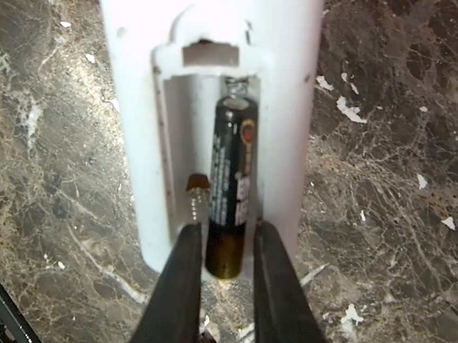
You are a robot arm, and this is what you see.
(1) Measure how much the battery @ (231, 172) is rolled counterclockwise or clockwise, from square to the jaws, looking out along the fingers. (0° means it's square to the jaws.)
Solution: 5° clockwise.
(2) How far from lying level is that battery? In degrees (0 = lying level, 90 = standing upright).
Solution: 10°.
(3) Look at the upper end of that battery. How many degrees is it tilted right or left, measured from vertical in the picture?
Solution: 5° right.
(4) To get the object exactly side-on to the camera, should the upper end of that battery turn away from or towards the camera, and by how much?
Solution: Turn it 33° away from the camera.
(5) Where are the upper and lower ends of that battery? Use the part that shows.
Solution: (240, 81) and (221, 278)
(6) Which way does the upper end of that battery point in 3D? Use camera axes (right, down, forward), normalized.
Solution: (0.09, -0.85, -0.52)
